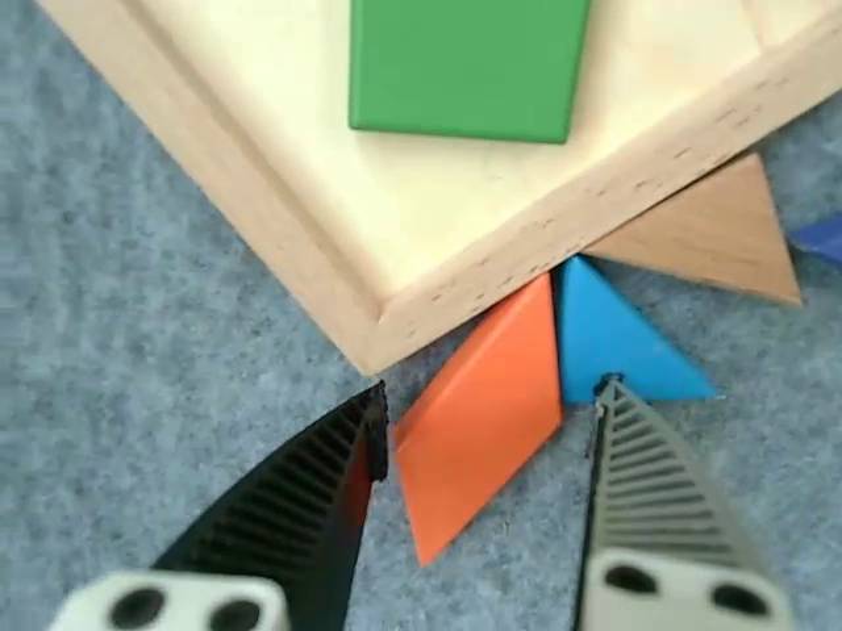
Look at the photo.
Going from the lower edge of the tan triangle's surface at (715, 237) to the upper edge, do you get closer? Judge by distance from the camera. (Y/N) Y
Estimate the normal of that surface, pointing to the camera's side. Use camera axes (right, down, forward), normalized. x=0.04, y=0.44, z=-0.90
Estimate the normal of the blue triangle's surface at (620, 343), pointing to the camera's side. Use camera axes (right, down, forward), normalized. x=0.04, y=0.42, z=-0.90
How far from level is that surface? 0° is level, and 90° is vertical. 2 deg
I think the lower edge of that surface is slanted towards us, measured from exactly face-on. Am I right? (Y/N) N
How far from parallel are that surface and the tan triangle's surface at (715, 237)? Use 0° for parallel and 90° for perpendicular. 1 deg
